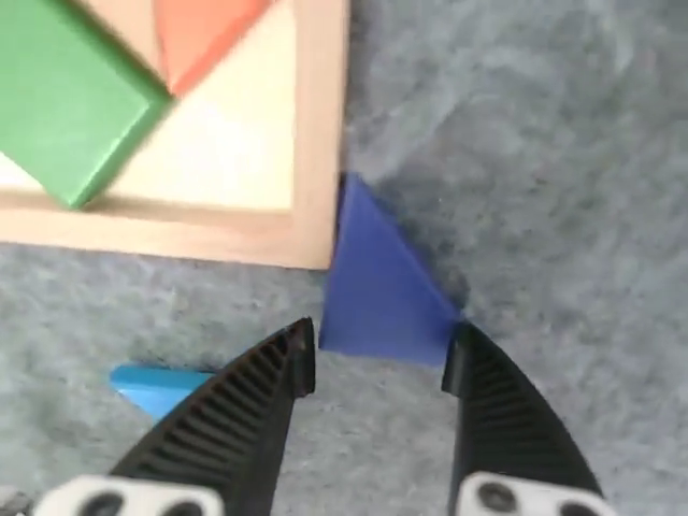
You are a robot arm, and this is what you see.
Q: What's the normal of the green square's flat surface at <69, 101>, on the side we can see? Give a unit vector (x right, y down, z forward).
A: x=-0.04, y=0.44, z=-0.90
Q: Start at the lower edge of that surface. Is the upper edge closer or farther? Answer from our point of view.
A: closer
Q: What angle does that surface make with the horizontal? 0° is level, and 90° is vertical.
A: 0°
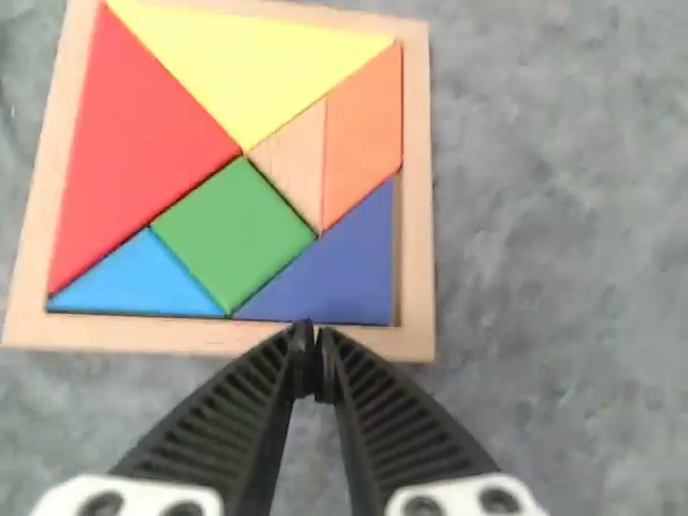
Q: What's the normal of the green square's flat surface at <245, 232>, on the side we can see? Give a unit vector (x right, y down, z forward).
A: x=0.18, y=-0.21, z=-0.96
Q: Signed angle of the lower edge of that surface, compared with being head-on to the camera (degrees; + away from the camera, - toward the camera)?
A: -15
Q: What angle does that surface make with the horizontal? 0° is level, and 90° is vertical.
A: 0°
